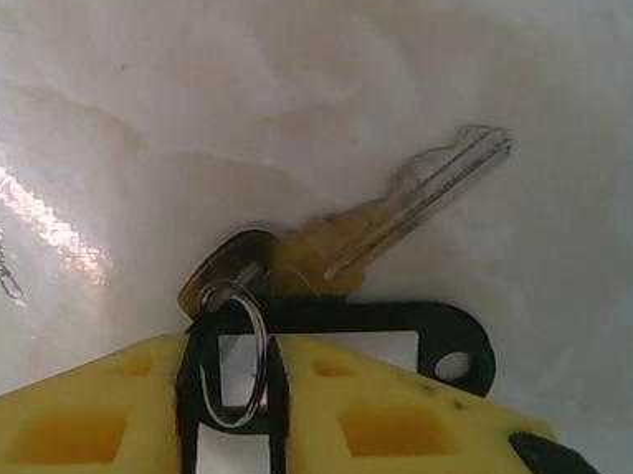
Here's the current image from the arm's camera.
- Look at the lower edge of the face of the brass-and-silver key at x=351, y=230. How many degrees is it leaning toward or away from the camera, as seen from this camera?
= 23° away from the camera
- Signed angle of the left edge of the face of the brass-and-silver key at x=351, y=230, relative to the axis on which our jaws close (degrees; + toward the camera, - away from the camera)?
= -4
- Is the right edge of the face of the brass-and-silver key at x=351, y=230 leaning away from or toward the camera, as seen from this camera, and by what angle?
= 7° away from the camera
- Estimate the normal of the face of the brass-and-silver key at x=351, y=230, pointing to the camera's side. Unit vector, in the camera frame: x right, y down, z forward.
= x=0.06, y=0.39, z=-0.92
